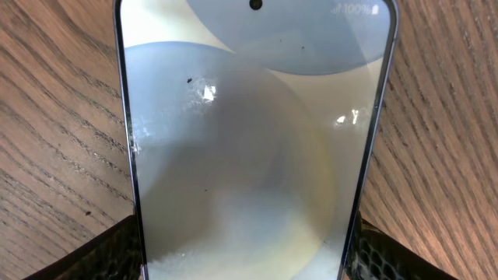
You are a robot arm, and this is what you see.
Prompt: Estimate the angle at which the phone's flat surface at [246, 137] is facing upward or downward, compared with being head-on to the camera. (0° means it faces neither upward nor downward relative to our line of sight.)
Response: 15 degrees downward

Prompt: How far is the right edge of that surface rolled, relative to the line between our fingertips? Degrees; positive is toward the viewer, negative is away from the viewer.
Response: -1

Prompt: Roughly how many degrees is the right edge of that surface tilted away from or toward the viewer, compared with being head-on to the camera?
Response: 0 degrees

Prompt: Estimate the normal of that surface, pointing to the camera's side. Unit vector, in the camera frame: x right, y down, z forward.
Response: (0.01, 0.27, -0.96)

